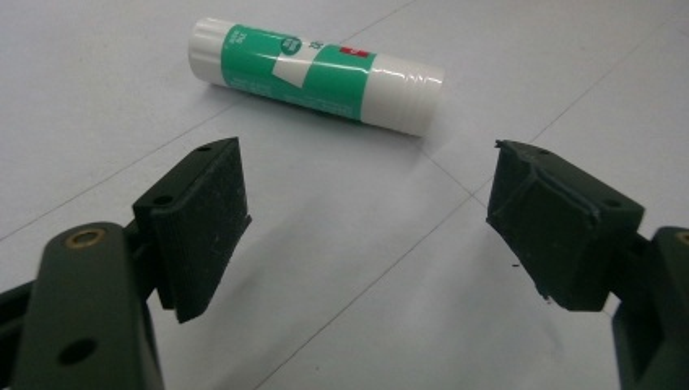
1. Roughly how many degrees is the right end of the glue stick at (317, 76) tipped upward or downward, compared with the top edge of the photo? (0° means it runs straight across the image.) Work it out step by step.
Ends: right (434, 105); left (189, 45)
Result: 14 deg downward
